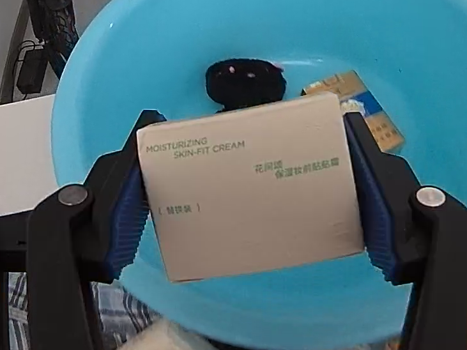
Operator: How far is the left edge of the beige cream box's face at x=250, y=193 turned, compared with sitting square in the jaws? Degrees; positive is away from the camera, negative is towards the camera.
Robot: 2
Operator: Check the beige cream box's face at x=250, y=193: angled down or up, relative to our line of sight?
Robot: down
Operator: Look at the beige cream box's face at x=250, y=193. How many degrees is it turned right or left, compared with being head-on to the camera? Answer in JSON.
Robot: {"direction": "left", "degrees": 2}
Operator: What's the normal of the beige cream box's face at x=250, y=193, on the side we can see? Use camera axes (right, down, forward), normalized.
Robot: (-0.07, 0.17, -0.98)
